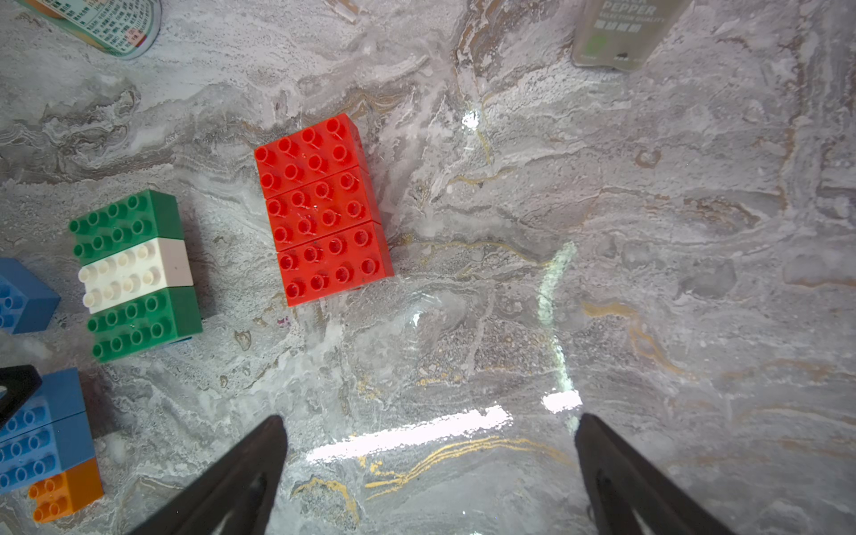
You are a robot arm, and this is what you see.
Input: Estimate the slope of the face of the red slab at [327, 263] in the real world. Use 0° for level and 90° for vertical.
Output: 2°.
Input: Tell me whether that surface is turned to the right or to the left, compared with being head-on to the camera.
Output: Left.
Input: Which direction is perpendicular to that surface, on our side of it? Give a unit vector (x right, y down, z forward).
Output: (-0.14, -0.06, -0.99)
